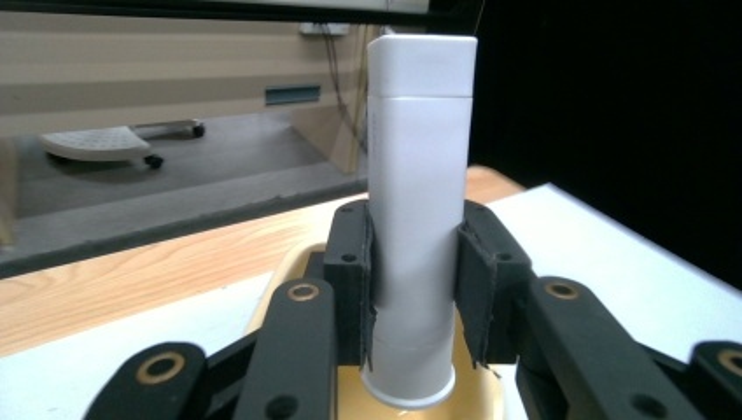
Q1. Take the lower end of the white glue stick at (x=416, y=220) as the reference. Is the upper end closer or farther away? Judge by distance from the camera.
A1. closer

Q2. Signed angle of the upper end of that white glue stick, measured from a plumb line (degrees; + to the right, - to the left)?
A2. -8

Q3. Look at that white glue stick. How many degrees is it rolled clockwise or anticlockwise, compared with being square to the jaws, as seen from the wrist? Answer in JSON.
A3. {"direction": "clockwise", "degrees": 1}

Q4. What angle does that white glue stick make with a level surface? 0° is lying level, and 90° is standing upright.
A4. 70 deg

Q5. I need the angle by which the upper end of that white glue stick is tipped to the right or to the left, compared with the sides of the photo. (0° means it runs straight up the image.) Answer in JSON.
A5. {"direction": "right", "degrees": 2}

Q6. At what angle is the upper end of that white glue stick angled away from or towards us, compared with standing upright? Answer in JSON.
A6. {"direction": "away", "degrees": 19}

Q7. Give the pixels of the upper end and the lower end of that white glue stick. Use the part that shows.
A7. (x=422, y=35) and (x=409, y=409)

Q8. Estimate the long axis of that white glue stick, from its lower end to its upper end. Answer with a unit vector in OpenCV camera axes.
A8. (0.01, -0.98, -0.22)

